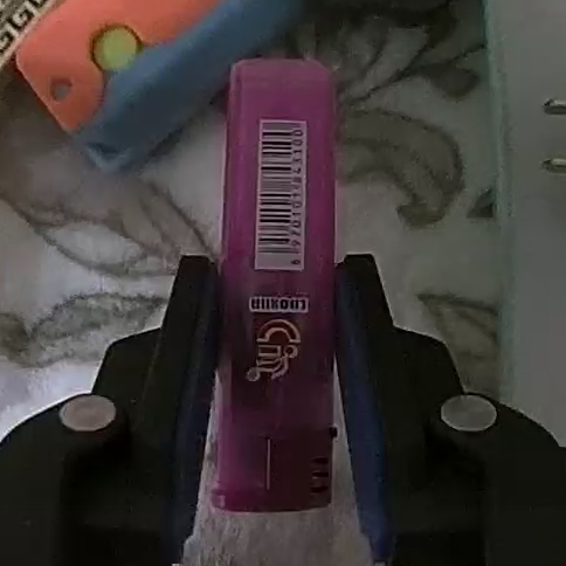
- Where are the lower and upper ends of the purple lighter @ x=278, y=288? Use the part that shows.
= x=271, y=515 and x=283, y=59
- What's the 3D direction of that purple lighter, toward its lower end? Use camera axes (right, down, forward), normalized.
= (-0.02, 1.00, -0.04)
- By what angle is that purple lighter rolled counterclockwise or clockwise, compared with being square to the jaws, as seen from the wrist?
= clockwise by 2 degrees
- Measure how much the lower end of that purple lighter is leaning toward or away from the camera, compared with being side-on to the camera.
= toward the camera by 2 degrees
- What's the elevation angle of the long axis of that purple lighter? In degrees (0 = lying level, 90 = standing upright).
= 3 degrees
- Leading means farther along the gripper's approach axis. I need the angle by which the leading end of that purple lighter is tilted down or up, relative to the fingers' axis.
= up by 57 degrees
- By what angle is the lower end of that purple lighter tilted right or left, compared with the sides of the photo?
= left by 1 degree
